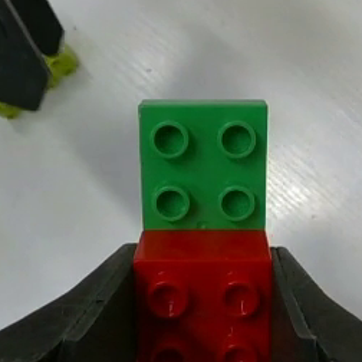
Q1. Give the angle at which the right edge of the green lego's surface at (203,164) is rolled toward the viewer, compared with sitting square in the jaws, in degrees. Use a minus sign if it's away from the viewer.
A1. -1

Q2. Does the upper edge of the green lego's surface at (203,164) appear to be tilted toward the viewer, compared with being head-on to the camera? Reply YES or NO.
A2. YES

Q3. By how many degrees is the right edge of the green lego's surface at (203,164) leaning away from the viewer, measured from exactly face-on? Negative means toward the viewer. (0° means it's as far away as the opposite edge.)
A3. -2

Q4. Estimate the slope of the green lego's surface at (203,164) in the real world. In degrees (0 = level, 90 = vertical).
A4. 23°.

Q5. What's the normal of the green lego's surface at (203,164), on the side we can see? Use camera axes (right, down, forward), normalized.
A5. [-0.07, 0.19, -0.98]

